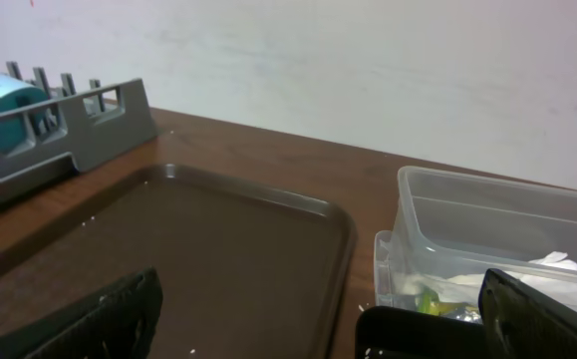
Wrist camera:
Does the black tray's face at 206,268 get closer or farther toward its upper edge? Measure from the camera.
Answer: farther
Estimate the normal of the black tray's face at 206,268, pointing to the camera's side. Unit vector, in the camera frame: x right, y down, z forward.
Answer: x=0.09, y=-0.86, z=-0.50
